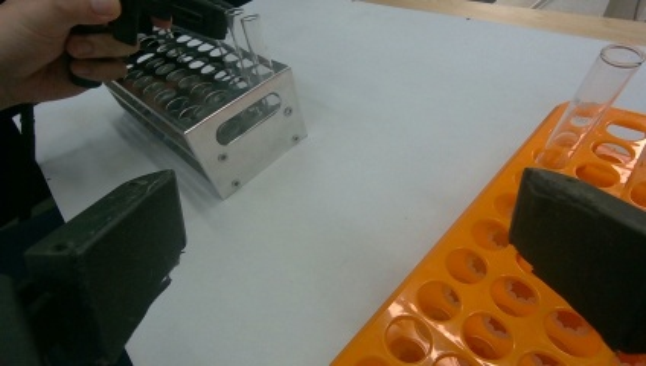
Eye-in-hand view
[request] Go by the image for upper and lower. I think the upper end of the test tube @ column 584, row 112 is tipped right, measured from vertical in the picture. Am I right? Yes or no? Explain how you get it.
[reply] Ends: upper column 630, row 46; lower column 546, row 168
Result: yes
